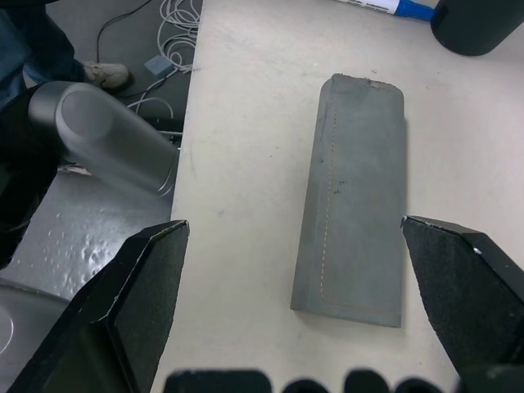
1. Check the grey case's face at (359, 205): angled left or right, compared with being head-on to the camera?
Right.
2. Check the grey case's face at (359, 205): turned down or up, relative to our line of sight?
Up.
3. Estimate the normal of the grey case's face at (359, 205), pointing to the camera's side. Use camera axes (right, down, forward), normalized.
x=0.10, y=-0.32, z=-0.94
